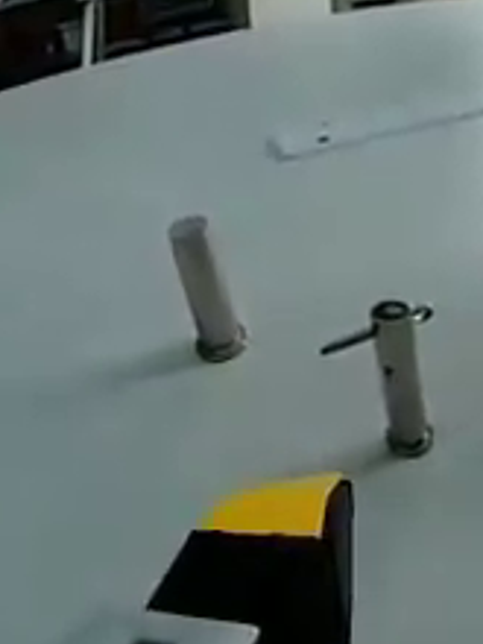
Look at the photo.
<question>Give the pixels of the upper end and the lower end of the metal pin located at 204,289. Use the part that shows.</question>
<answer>182,218 and 229,359</answer>
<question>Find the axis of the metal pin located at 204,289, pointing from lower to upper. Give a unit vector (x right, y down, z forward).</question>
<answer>(-0.26, -0.79, -0.56)</answer>
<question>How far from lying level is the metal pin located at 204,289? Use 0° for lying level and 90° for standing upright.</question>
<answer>88°</answer>
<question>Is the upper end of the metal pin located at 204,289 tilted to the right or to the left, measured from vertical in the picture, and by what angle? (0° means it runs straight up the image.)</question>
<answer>to the left by 18°</answer>
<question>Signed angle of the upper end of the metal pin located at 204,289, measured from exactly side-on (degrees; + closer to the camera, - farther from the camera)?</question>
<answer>31</answer>
